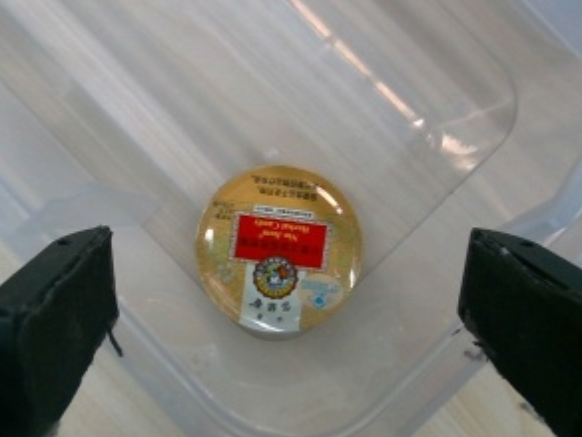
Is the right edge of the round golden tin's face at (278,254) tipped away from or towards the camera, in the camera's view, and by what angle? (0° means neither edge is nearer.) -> Away by 2°.
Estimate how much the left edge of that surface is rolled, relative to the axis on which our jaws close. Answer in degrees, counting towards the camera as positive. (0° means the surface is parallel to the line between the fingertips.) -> -2
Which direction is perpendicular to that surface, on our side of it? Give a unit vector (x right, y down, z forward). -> (0.07, -0.01, -1.00)
